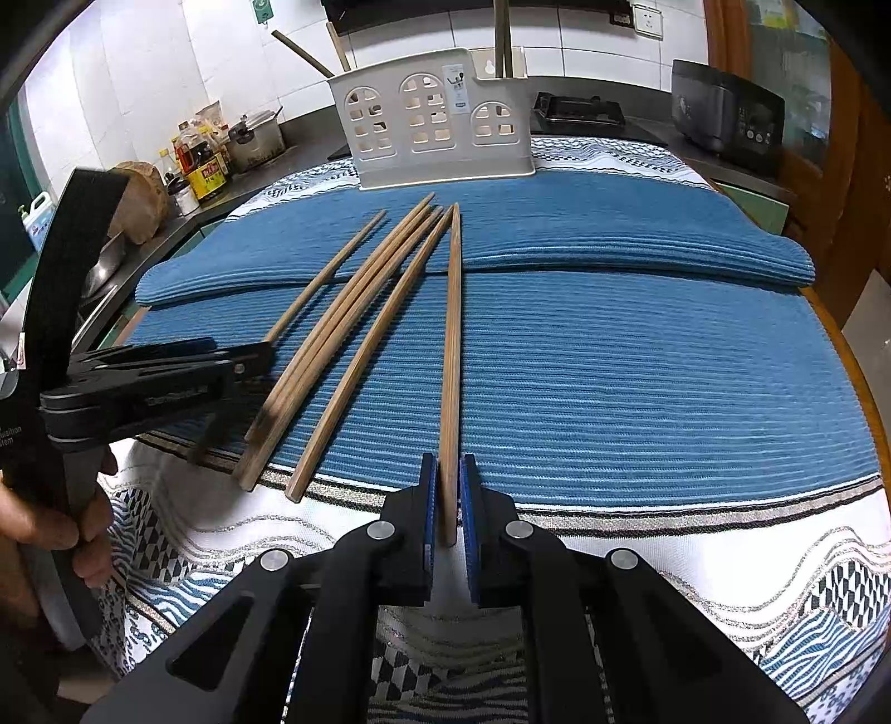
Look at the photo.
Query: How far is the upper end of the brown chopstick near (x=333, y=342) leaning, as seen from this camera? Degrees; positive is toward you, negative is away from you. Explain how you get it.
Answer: Ends: upper (x=440, y=208); lower (x=241, y=487)
Axis, lower to upper (right, down, forward): (0.39, -0.76, 0.52)
Result: -32
